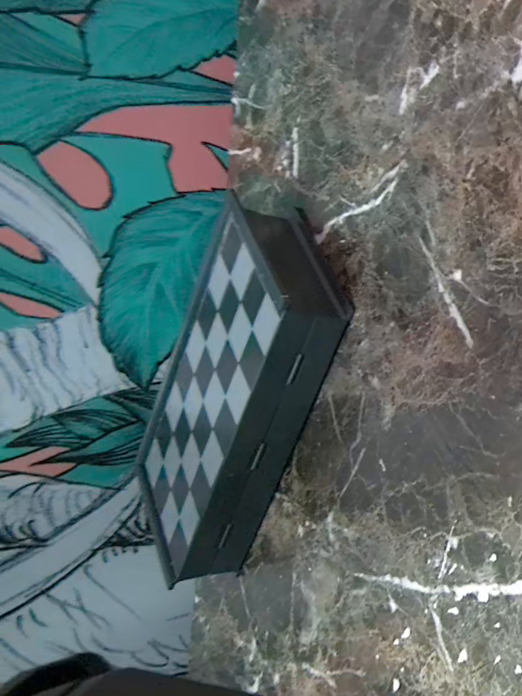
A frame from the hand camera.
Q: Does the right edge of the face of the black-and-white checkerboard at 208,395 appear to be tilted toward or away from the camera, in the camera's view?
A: Toward the camera.
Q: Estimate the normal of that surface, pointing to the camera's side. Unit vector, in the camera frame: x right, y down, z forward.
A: (-0.95, -0.08, -0.31)
